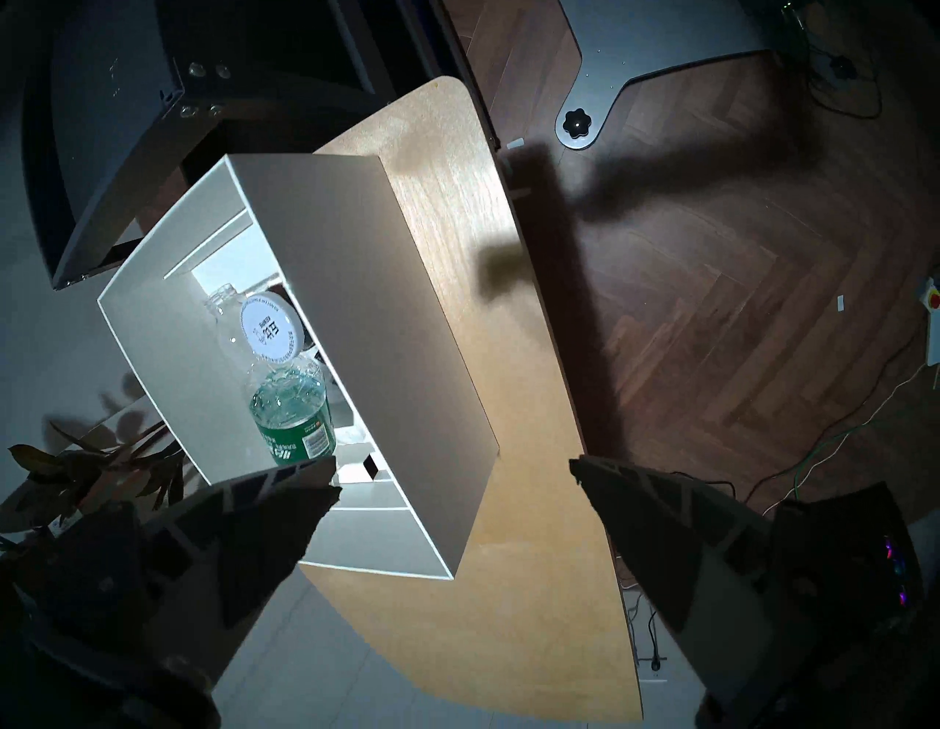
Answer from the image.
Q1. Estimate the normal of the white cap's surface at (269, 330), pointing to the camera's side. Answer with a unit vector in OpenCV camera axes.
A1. (-0.27, 0.45, -0.85)

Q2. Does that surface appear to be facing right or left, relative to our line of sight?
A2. left

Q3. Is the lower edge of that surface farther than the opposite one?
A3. yes

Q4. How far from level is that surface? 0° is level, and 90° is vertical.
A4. 1°

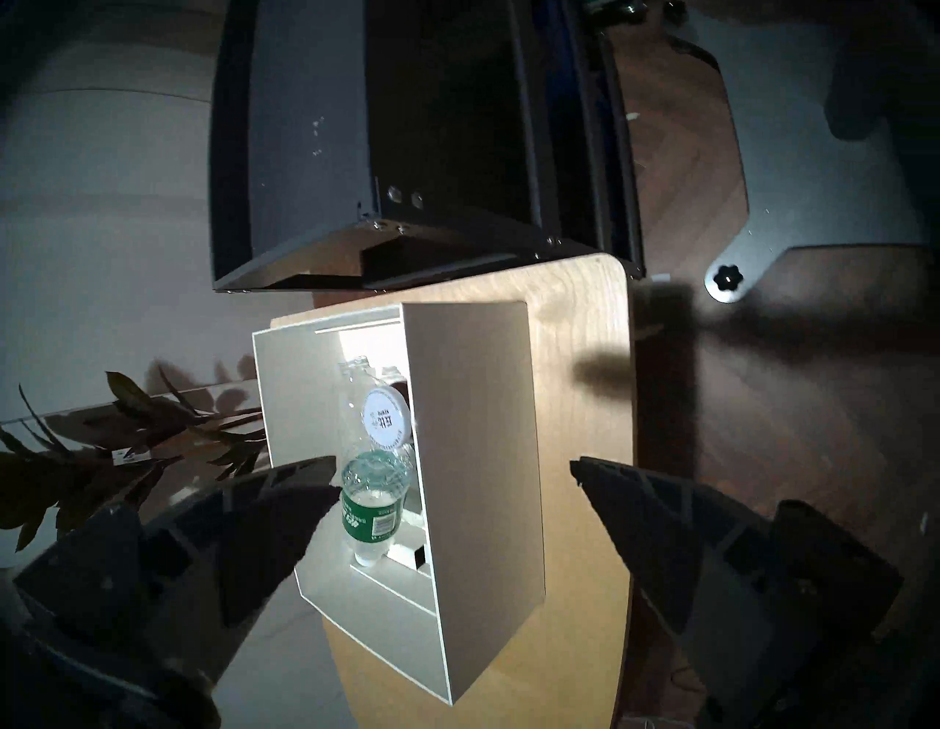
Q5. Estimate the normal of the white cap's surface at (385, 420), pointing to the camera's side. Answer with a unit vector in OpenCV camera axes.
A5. (-0.59, 0.12, -0.80)

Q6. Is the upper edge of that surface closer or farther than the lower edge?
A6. closer

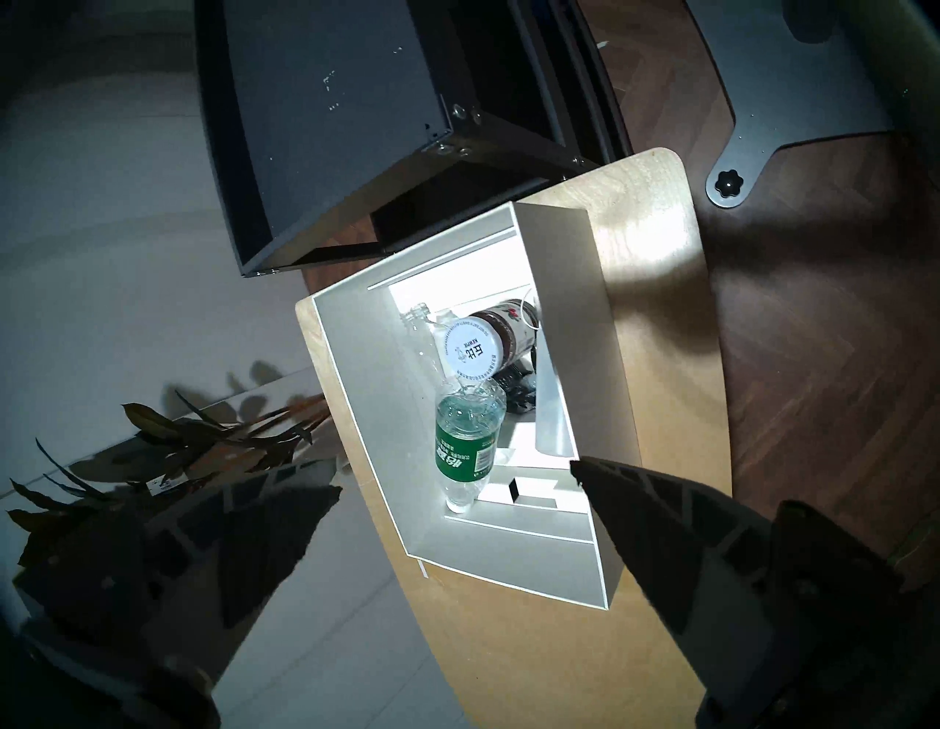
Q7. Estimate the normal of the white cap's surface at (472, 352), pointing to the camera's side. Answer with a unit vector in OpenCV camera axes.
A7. (-0.55, 0.30, -0.78)

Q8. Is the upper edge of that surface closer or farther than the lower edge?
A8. closer

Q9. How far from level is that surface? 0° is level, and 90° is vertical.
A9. 0°

